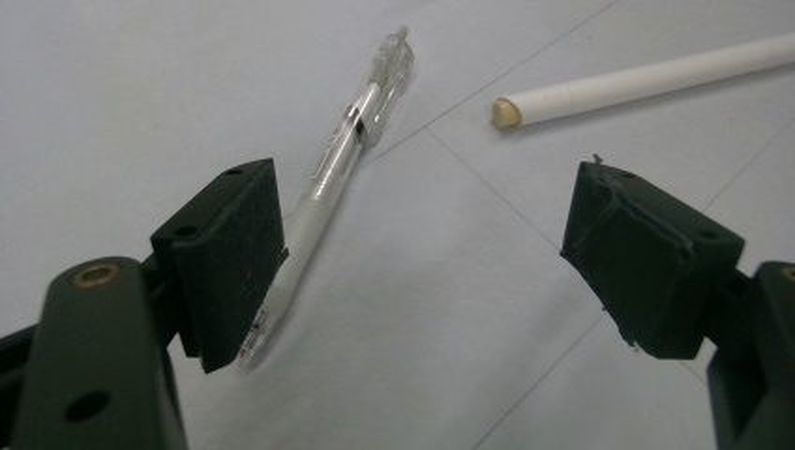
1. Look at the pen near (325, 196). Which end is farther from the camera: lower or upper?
upper
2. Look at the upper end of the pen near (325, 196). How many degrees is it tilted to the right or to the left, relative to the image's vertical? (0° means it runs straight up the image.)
26 degrees right
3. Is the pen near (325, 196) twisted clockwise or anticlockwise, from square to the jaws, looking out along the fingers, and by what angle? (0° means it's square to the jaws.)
25 degrees clockwise
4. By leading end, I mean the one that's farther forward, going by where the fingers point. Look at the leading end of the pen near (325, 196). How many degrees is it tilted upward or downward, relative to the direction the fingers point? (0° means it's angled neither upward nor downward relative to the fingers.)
45 degrees up
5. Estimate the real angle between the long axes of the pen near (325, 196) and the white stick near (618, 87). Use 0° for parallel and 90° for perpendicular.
55 degrees
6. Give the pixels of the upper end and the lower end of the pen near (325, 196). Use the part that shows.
(407, 29) and (242, 365)
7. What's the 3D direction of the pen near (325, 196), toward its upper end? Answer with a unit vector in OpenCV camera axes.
(0.32, -0.84, 0.43)
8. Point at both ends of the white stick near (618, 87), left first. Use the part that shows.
(492, 116) and (794, 45)
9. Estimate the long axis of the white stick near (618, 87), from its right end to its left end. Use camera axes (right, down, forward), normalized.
(-0.96, 0.25, -0.14)
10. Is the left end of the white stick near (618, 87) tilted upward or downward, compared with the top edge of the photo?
down
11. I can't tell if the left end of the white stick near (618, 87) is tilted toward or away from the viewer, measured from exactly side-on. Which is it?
toward
